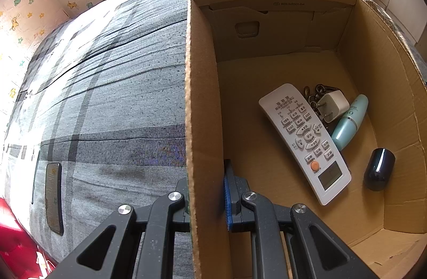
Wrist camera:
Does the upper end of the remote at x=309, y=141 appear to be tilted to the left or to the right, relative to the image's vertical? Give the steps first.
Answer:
Ends: upper x=272, y=89; lower x=338, y=196
Result: To the left.
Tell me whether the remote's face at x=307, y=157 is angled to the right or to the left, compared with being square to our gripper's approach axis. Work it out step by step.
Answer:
Normal (right, down, forward): (-0.17, -0.18, -0.97)
Fingers: (-0.03, -0.37, 0.93)
Result: To the left.
